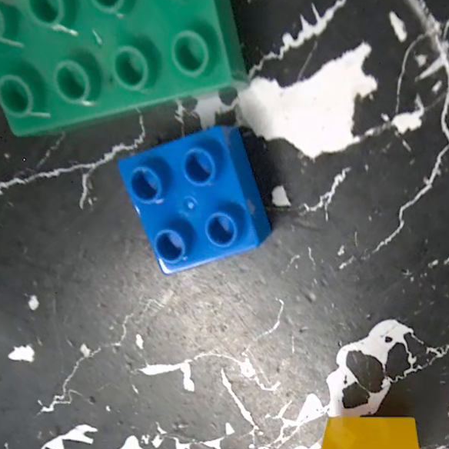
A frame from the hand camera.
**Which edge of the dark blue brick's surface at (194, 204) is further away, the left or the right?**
left

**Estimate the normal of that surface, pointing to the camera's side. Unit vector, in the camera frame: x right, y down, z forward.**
x=-0.26, y=0.15, z=-0.95

